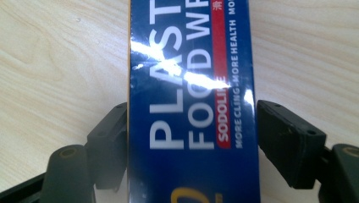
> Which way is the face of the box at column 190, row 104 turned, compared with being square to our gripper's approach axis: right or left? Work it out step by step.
Normal (right, down, forward): x=-0.14, y=-0.13, z=-0.98
Fingers: x=-0.01, y=-0.31, z=0.95
Result: left
